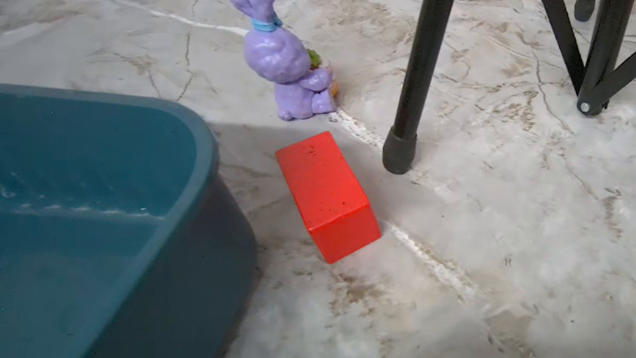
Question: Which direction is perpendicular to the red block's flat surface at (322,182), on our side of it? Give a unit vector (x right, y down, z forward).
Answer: x=-0.32, y=-0.65, z=-0.69

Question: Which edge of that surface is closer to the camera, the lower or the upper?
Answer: Lower

